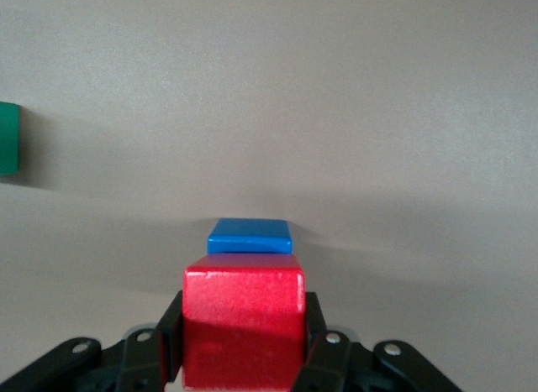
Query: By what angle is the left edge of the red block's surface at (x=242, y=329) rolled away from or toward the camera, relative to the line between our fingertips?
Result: 0°.
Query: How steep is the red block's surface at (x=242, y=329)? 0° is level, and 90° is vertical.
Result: 15°.
